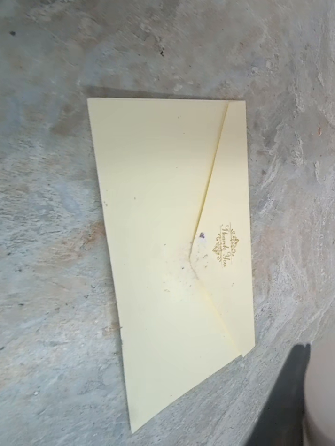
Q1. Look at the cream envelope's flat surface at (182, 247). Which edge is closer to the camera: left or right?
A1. the left edge

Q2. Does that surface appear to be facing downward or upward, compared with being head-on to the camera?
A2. downward

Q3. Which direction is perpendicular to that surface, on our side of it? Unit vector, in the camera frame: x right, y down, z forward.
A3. (0.45, 0.25, -0.86)

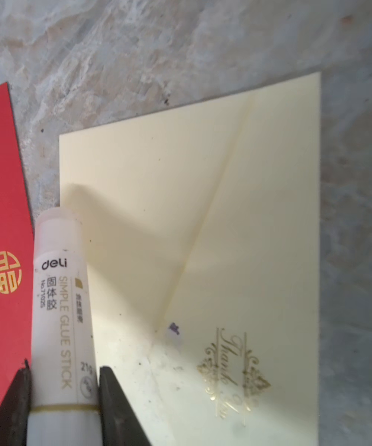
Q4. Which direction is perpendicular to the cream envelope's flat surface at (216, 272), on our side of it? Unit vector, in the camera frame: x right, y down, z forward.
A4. (0.02, -0.05, -1.00)

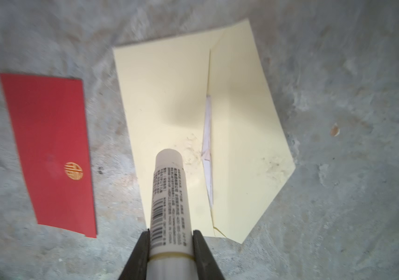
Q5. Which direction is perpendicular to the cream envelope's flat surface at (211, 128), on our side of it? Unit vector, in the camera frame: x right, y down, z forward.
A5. (0.02, 0.26, -0.96)

